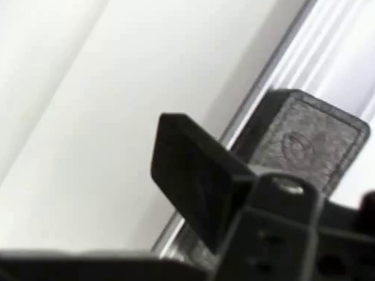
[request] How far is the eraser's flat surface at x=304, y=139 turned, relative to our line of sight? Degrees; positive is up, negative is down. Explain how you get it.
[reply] Normal (right, down, forward): x=0.31, y=0.01, z=-0.95
Result: 0
